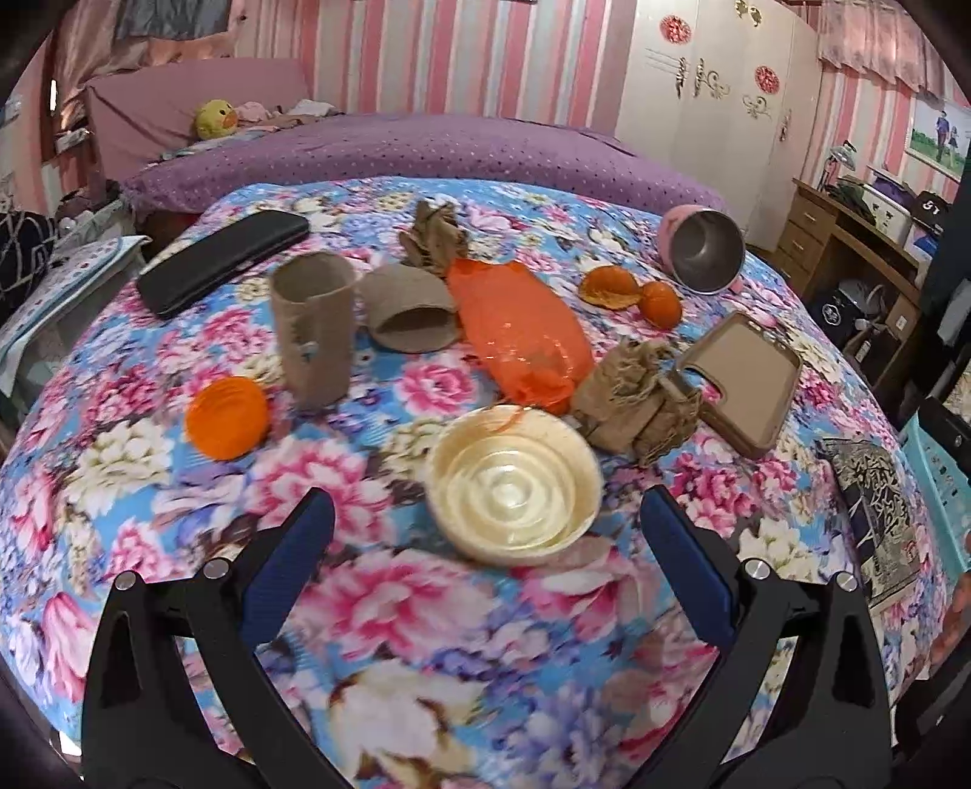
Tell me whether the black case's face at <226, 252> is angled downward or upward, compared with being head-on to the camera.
Up.

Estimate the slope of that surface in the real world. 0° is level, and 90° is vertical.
4°.

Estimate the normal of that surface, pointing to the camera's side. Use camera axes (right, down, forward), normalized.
(0.18, -0.65, -0.74)

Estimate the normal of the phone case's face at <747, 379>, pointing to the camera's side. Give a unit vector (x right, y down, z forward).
(0.10, -0.69, -0.72)

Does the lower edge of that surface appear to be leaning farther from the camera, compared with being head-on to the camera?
No.

